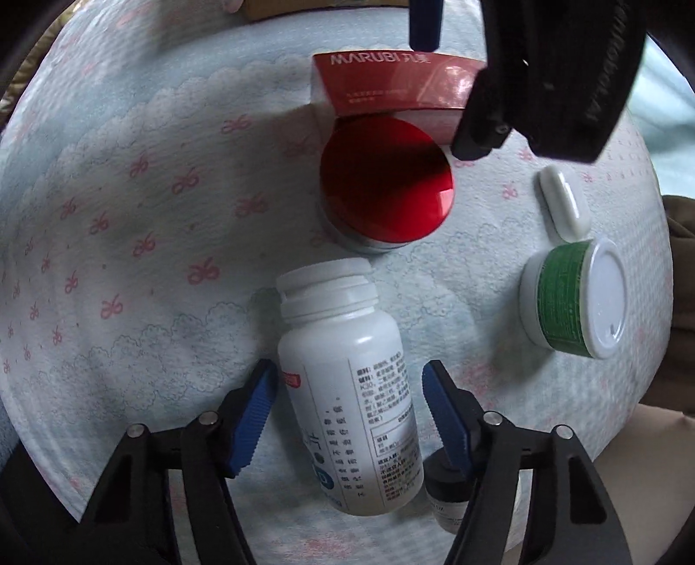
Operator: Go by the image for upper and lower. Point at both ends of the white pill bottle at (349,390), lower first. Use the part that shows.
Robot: (381,514) and (319,263)
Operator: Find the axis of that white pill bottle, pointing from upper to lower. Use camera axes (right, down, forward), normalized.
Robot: [0.22, 0.97, -0.09]
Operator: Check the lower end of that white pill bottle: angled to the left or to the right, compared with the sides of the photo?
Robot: Right
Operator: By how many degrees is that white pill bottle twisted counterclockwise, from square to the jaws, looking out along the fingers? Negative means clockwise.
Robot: 14
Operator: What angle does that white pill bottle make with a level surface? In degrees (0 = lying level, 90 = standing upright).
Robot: 5 deg
